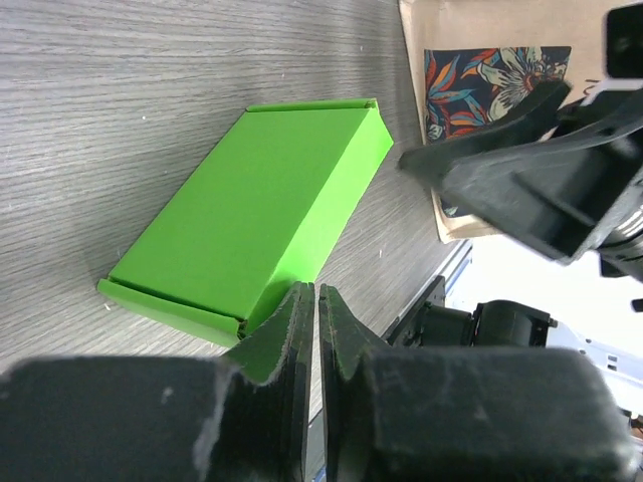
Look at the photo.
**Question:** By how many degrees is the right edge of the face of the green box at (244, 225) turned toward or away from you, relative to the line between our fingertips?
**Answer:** 19° toward me

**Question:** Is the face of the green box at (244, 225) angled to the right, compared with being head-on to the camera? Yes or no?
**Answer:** no

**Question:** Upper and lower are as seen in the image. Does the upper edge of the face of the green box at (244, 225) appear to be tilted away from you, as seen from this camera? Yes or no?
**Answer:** yes

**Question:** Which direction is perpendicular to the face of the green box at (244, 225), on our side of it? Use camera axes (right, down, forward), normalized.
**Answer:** x=-0.31, y=-0.62, z=-0.72

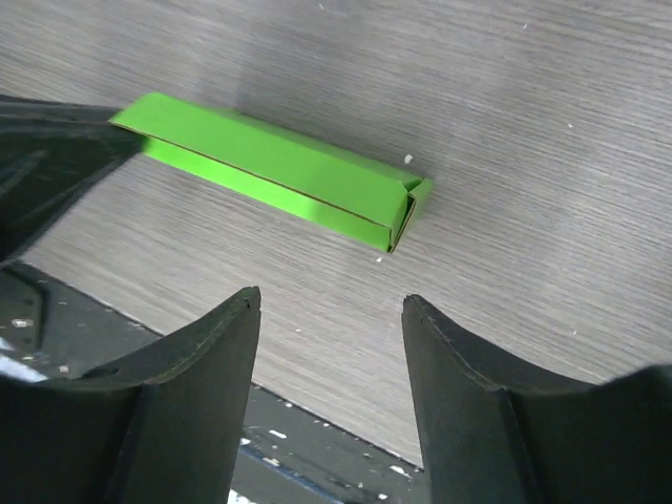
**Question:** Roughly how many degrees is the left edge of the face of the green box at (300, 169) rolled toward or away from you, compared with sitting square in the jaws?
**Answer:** 0°

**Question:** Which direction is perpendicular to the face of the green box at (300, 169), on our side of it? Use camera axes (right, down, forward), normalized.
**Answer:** x=0.00, y=-0.54, z=-0.84

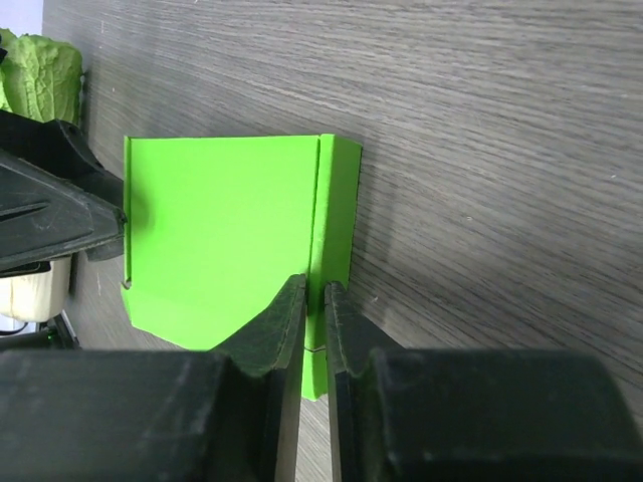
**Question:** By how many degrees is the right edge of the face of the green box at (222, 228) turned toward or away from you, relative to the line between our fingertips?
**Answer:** 34° toward me

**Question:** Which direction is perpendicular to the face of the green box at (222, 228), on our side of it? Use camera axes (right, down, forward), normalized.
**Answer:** x=-0.56, y=0.08, z=-0.83

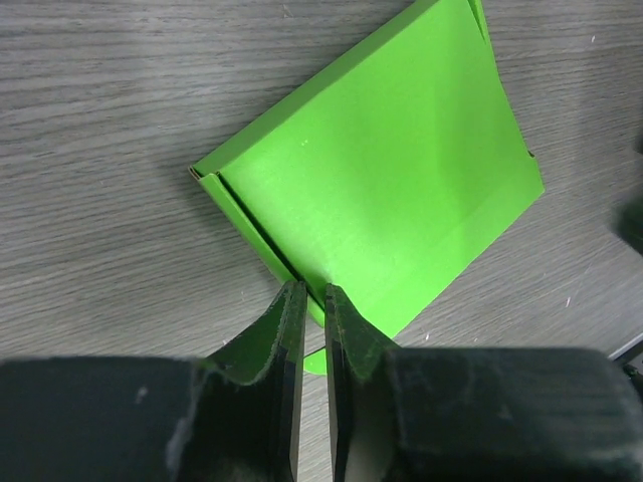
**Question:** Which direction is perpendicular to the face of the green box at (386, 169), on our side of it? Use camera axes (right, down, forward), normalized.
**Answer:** x=0.44, y=0.22, z=-0.87

